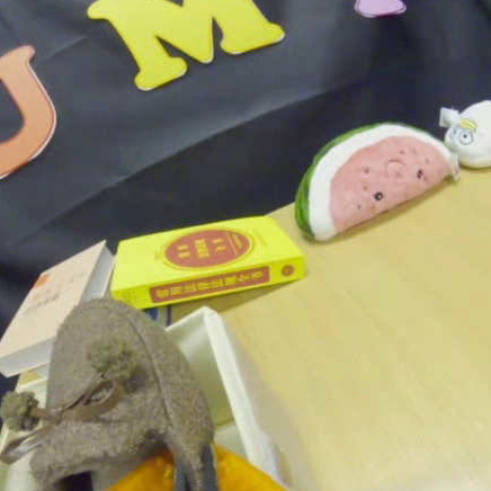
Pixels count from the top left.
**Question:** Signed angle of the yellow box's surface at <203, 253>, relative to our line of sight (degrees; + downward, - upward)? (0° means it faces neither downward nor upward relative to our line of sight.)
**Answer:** -60

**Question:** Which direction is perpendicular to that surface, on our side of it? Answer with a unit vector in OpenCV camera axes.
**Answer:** (-0.08, -0.87, -0.49)

